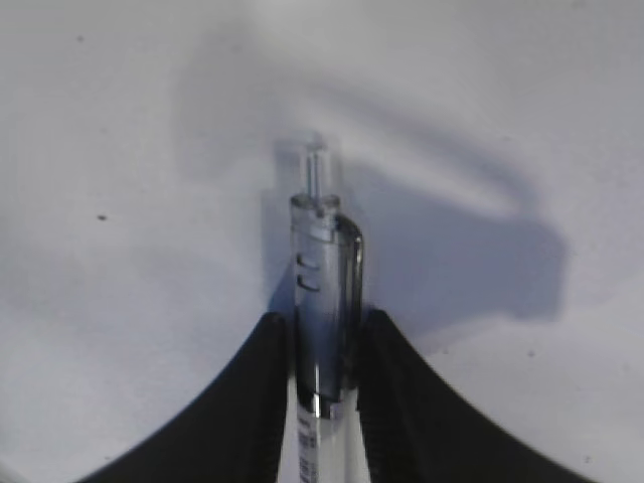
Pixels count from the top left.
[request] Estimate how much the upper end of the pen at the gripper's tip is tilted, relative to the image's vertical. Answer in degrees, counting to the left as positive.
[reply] 0
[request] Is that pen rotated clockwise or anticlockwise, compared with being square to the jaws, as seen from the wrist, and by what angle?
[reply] 0 deg
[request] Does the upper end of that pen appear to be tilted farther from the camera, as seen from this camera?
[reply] No
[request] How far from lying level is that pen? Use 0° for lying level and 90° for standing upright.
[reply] 4 deg
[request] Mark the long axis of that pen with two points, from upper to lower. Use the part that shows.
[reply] column 323, row 139 and column 324, row 482
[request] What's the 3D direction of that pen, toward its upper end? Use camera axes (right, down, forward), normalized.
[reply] x=0.00, y=-0.96, z=-0.27
